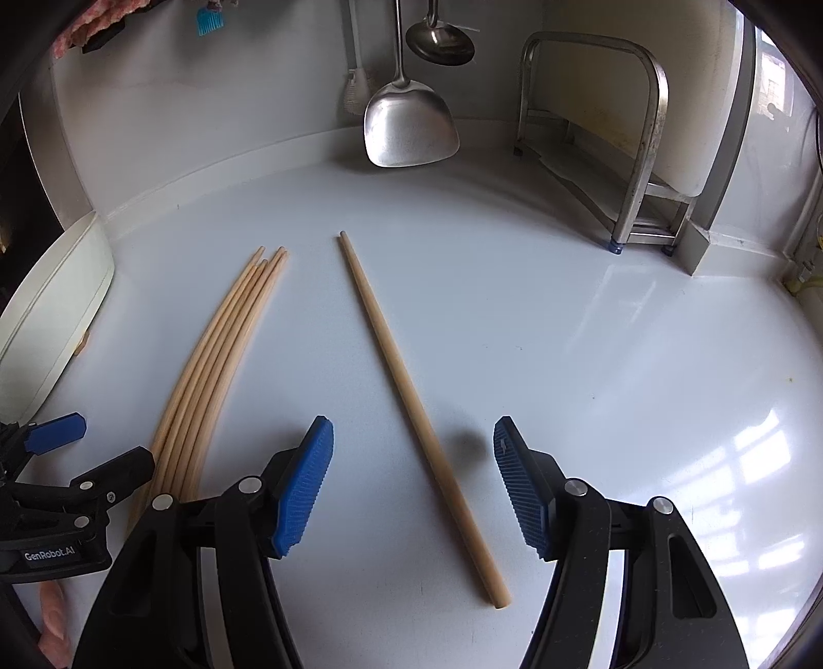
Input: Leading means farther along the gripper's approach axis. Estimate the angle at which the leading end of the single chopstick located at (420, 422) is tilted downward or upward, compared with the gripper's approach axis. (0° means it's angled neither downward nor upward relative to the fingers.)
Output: 39 deg up.
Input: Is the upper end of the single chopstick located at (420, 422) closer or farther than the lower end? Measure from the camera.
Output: Farther.
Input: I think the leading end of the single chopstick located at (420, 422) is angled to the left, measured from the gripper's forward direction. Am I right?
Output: Yes.
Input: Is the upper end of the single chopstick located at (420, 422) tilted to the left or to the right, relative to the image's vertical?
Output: Left.
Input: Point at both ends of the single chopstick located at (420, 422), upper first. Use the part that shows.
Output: (341, 231) and (505, 607)
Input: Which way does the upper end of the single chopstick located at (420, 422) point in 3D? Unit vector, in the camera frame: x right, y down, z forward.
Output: [-0.36, -0.72, 0.59]
